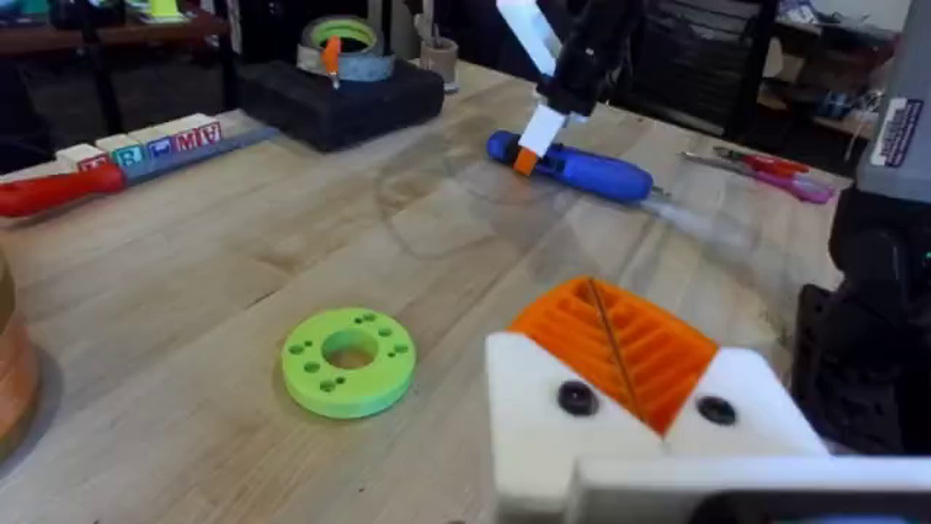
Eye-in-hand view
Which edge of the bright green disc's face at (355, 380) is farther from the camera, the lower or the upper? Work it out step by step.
Normal (right, down, forward): x=0.14, y=-0.80, z=-0.58
Result: Upper

